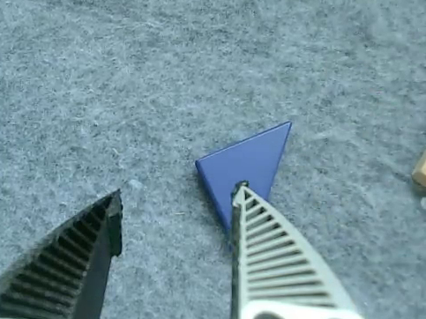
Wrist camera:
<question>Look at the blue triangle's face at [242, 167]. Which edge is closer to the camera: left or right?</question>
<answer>the left edge</answer>
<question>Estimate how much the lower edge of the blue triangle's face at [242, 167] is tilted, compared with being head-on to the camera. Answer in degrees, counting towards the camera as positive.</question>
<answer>14</answer>
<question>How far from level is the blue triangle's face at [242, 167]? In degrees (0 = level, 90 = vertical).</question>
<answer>3°</answer>
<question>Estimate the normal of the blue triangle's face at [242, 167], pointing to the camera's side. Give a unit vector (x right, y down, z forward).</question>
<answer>[0.11, -0.25, -0.96]</answer>
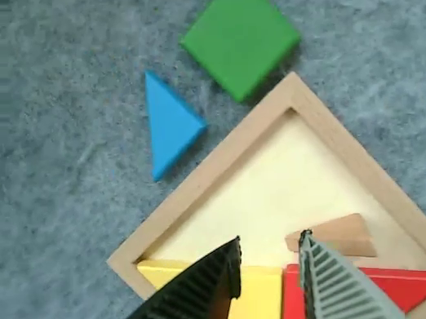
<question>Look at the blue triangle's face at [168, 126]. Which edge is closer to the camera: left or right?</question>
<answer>the right edge</answer>
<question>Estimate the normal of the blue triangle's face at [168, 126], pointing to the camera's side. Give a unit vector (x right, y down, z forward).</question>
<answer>[-0.26, 0.11, -0.96]</answer>
